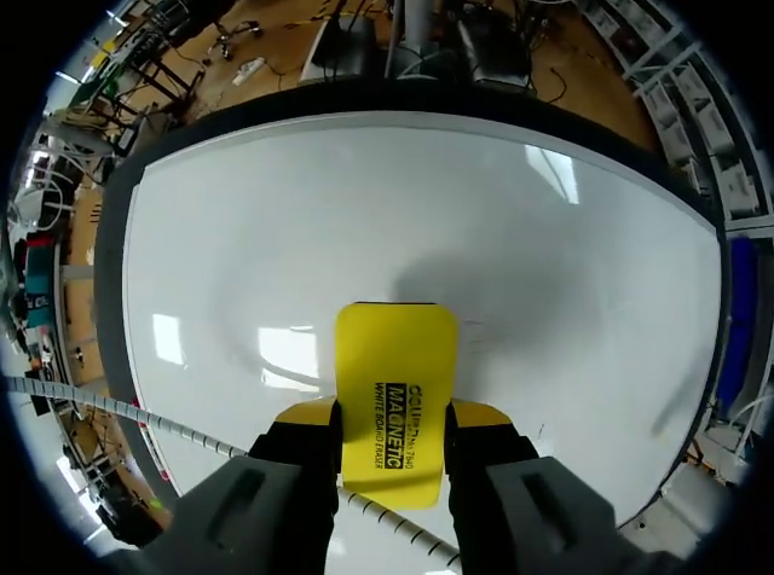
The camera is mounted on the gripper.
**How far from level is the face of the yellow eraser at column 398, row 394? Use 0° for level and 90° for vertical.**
7 deg.

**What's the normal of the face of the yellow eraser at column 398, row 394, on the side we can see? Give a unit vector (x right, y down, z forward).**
(-0.02, -0.08, -1.00)

